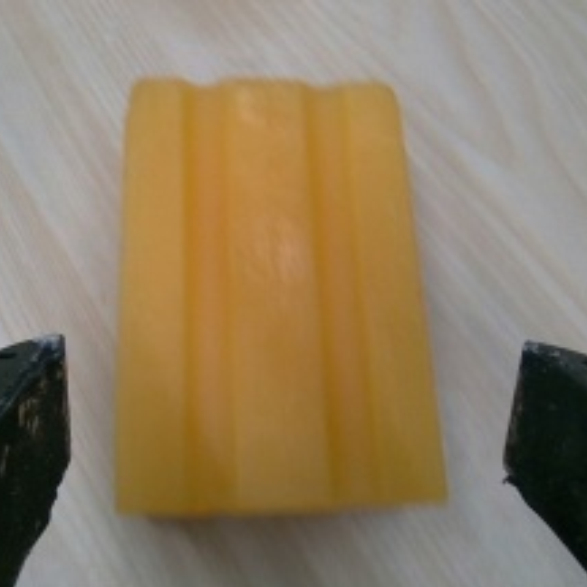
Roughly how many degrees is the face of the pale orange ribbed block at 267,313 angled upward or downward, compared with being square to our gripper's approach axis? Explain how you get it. Normal (right, down, forward): [0.16, -0.31, -0.94]
Fingers: [-0.11, -0.26, 0.96]
Result: up by 33°
